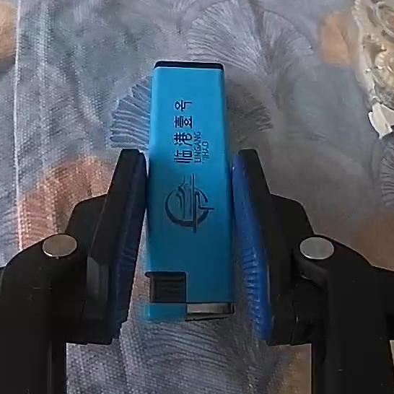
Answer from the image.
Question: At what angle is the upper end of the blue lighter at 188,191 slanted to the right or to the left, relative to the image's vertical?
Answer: 1° to the left

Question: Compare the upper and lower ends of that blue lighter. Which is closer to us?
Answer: the lower end

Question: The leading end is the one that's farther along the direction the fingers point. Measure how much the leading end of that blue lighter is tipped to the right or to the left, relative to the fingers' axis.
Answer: 1° to the left

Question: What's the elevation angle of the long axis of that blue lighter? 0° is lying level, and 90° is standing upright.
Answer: 3°

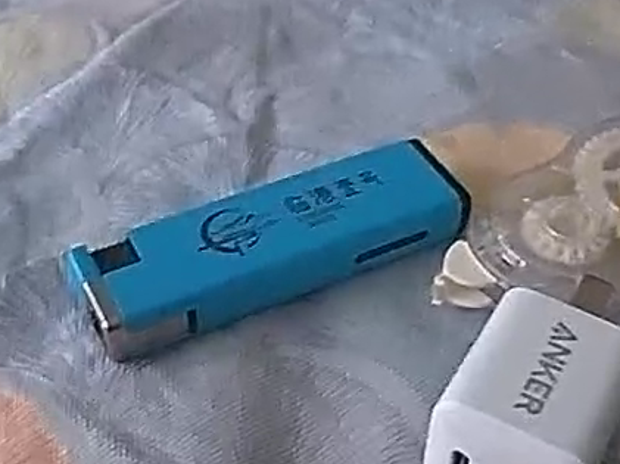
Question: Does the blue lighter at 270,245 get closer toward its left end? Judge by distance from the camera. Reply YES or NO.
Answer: YES

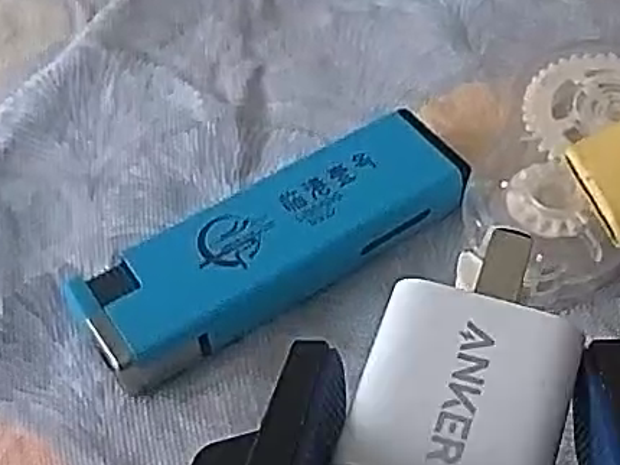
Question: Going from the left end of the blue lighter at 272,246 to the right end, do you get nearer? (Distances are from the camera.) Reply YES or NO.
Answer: NO

